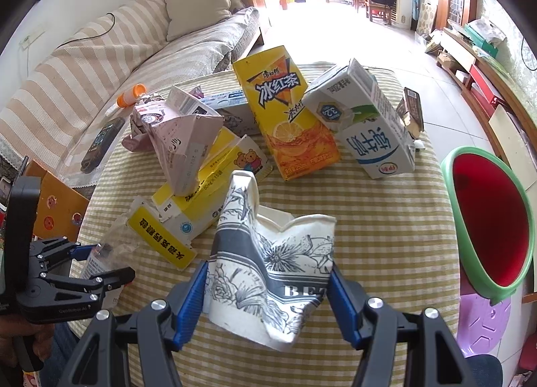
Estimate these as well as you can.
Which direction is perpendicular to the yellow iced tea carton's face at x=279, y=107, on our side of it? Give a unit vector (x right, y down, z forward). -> (-0.10, 0.11, -0.99)
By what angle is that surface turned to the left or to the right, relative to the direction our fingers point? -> To the left by 6 degrees.
